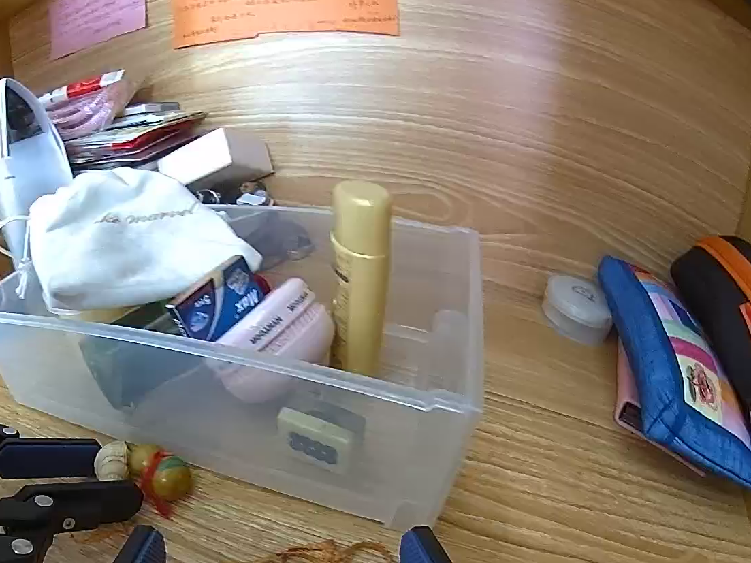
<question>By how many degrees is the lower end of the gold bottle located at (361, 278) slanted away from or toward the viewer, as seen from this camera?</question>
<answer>away by 25°</answer>
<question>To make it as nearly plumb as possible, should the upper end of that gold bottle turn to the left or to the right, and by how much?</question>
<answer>turn it right by 2°</answer>
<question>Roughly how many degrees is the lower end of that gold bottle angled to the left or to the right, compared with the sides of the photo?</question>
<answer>left by 1°</answer>
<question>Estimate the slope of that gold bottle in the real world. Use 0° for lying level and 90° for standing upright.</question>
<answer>87°</answer>
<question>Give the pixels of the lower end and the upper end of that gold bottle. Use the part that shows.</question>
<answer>(357, 375) and (362, 181)</answer>
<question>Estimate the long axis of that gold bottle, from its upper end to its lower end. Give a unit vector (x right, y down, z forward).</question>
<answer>(-0.05, 0.92, 0.40)</answer>
